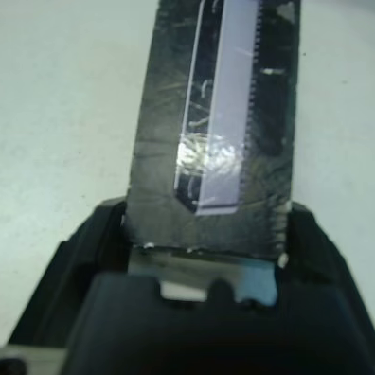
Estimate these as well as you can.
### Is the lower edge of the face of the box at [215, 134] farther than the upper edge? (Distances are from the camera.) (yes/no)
No

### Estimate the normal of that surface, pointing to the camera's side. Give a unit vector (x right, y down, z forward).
(-0.10, -0.33, -0.94)

